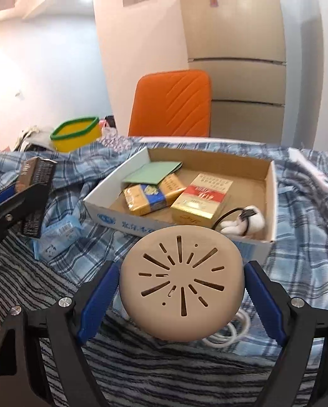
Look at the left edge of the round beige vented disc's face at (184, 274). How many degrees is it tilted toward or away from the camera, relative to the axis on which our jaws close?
Away by 7 degrees.
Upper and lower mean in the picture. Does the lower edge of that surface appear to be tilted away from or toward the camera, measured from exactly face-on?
Toward.
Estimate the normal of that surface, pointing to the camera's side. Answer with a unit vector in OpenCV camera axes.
(-0.18, -0.70, -0.69)
